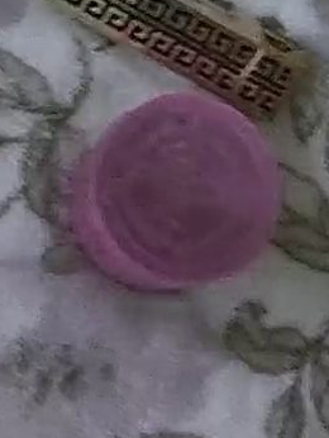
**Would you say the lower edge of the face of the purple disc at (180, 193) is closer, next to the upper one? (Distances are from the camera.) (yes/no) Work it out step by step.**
Normal (right, down, forward): [0.30, -0.16, -0.94]
Result: yes

